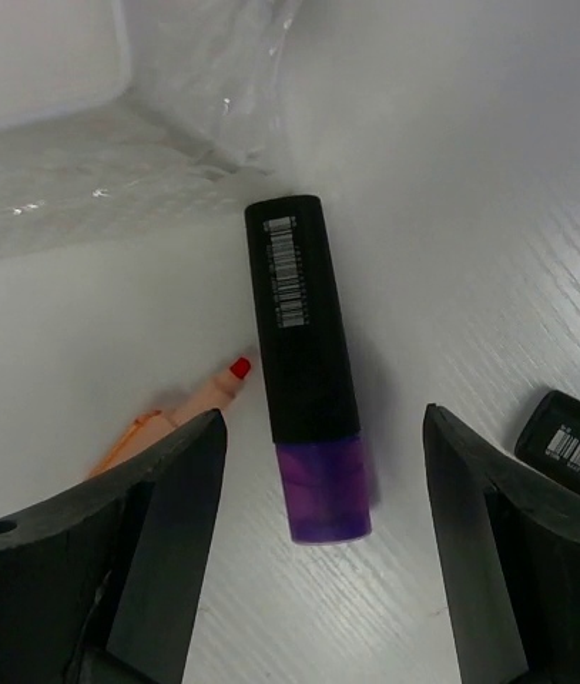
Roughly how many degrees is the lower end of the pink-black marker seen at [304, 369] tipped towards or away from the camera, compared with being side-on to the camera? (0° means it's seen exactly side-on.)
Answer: away by 6°
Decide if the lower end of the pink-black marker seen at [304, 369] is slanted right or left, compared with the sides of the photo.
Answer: right
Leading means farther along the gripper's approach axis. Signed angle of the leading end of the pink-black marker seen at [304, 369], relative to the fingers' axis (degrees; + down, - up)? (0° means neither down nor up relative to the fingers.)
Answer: -43
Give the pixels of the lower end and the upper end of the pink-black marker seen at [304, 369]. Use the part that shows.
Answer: [330, 544] and [278, 198]
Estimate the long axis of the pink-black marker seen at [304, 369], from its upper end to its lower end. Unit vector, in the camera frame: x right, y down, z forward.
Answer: [0.15, 0.99, 0.04]
